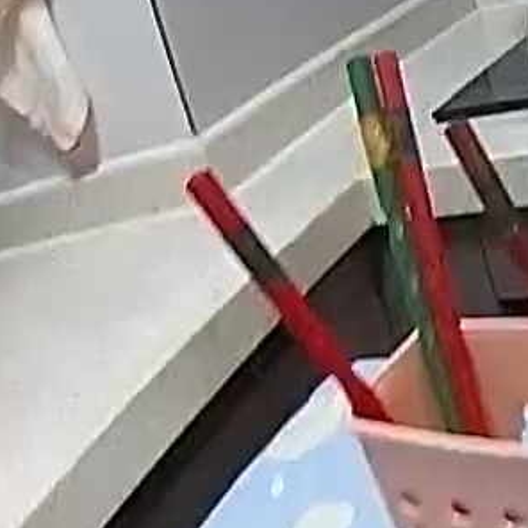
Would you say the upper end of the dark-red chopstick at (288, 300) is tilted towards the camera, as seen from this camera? yes
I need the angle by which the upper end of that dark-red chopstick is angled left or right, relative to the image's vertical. left by 37 deg
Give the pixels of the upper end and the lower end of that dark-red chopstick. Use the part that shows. (194, 171) and (385, 428)
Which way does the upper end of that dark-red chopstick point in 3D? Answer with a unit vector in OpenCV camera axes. x=-0.60, y=-0.79, z=-0.12
